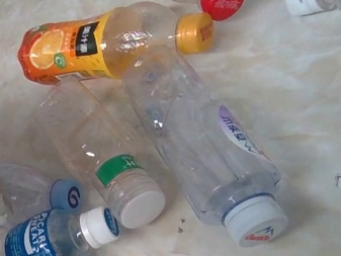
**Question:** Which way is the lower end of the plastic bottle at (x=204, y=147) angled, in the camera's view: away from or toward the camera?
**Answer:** Toward the camera.

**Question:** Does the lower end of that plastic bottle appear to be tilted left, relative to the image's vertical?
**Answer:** No.

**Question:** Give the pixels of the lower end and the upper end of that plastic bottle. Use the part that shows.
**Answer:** (x=266, y=242) and (x=142, y=55)

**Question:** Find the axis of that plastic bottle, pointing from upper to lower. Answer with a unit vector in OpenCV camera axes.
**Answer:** x=0.39, y=0.62, z=-0.68

